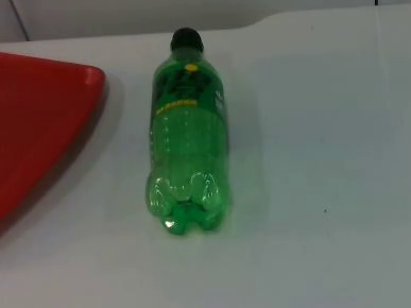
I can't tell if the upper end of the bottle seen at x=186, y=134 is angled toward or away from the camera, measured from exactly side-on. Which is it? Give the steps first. Ends: upper x=182, y=27; lower x=189, y=234
Axis, lower to upper (right, down, forward): (-0.03, -0.74, 0.67)
Result: away
